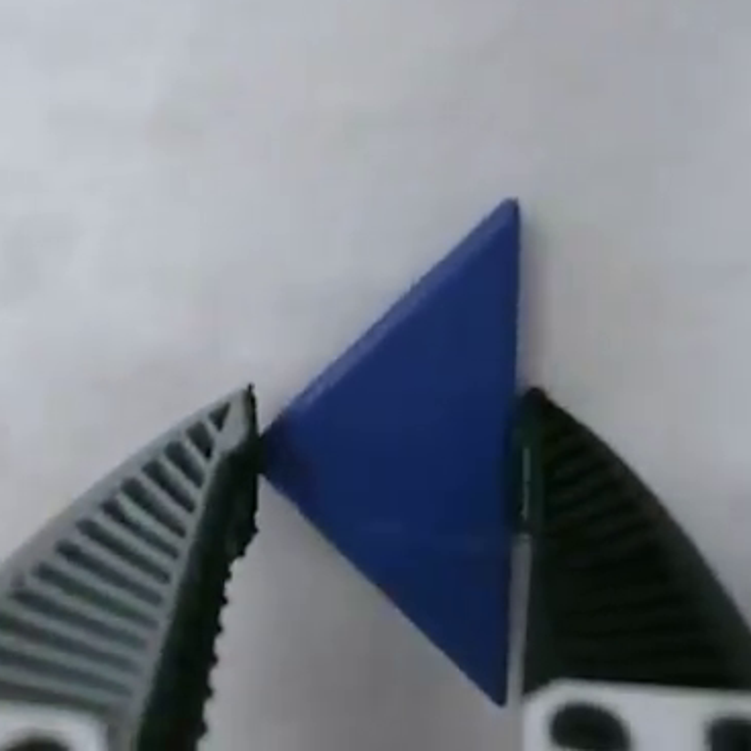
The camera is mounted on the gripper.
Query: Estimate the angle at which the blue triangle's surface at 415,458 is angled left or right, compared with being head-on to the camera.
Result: right by 5°
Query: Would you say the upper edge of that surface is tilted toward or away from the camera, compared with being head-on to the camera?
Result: toward
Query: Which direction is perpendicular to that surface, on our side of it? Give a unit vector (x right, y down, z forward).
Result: [0.04, 0.26, -0.96]
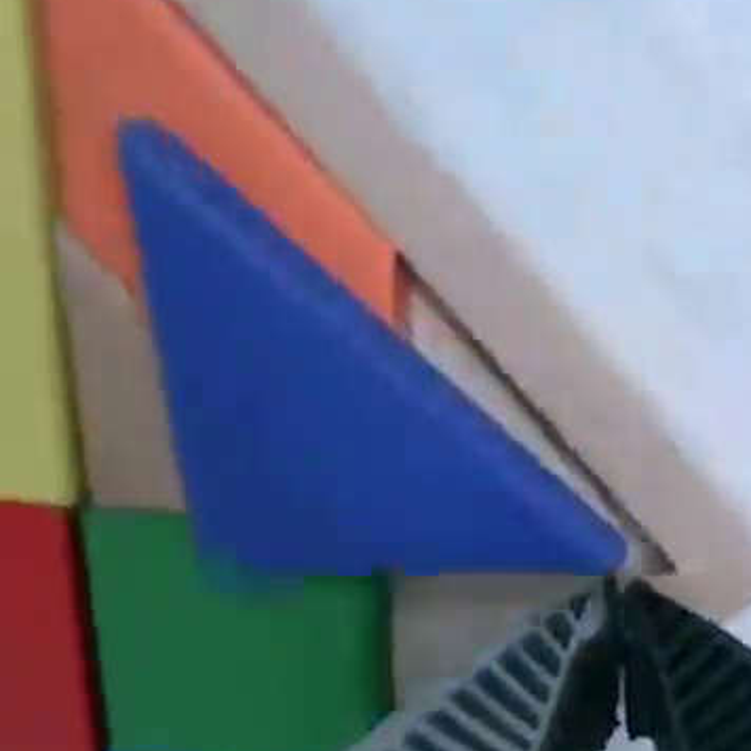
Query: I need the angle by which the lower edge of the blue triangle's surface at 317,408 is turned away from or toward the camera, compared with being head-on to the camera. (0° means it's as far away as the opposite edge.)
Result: away by 20°
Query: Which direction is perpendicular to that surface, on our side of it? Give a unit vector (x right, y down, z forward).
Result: [-0.31, 0.29, -0.91]
